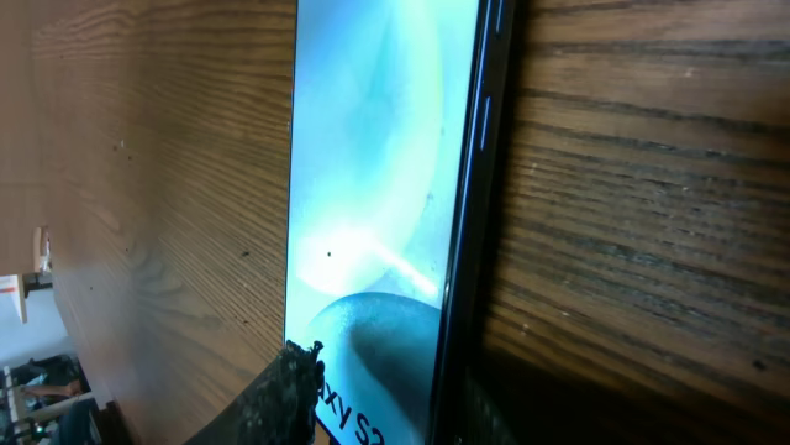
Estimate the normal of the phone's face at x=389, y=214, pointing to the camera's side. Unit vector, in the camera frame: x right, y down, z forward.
[-0.69, 0.04, -0.72]

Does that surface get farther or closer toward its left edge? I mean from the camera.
farther

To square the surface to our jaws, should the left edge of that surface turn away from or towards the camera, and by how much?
turn it 44 degrees towards the camera

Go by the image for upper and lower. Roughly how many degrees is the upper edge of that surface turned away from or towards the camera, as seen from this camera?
2 degrees towards

